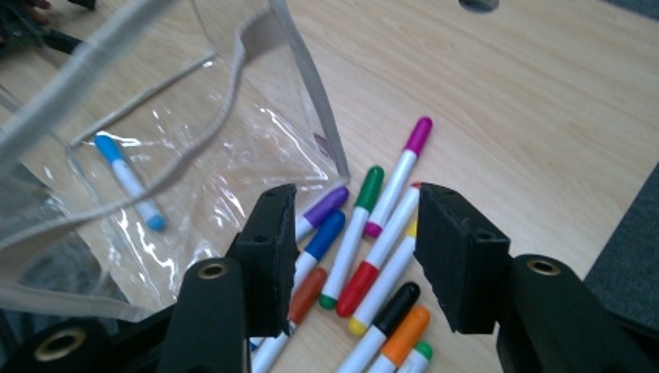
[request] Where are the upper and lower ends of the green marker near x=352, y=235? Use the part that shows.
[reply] x=378, y=166 and x=325, y=308
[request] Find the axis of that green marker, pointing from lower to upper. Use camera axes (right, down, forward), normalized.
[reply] x=0.37, y=-0.85, z=0.38
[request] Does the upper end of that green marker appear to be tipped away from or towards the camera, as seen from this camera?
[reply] Away.
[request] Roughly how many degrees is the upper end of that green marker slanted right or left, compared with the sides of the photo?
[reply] Right by 21 degrees.
